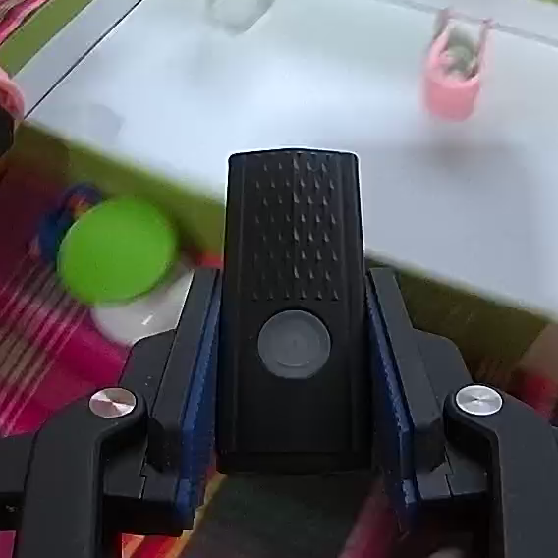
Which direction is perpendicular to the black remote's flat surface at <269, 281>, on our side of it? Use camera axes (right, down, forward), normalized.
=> (-0.05, -0.33, -0.94)
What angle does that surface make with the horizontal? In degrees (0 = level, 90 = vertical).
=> 9°
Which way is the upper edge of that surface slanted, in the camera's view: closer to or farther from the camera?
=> Farther from the camera
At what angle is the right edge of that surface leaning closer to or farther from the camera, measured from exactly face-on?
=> Closer to the camera by 4°
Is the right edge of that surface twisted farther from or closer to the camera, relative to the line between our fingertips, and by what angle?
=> Closer to the camera by 3°
